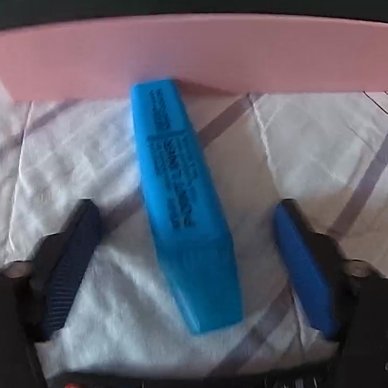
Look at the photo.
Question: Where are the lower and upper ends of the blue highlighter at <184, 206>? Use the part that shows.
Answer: <219, 329> and <150, 81>

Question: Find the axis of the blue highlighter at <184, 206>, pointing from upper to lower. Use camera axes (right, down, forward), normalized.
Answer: x=0.26, y=0.90, z=-0.35

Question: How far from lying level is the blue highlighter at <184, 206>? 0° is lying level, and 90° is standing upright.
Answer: 1°.

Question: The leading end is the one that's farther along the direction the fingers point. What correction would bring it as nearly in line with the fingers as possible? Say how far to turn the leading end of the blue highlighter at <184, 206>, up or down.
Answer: Turn it down by 40°.

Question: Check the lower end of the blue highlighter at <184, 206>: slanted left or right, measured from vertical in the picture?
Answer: Right.

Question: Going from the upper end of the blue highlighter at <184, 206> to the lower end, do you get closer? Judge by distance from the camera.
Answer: Yes.

